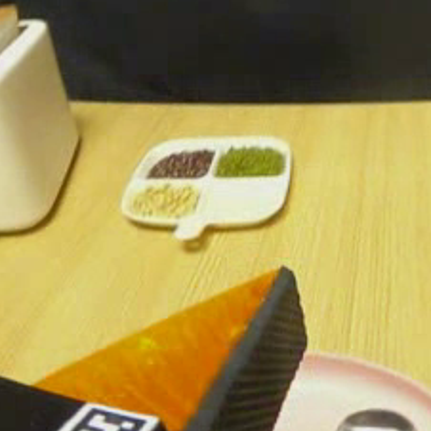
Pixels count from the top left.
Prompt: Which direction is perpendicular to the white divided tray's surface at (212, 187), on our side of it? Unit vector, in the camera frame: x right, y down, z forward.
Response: x=-0.19, y=-0.77, z=-0.61

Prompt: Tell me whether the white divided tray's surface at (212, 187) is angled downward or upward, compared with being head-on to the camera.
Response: Upward.

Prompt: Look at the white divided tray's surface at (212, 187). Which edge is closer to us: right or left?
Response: The right edge.

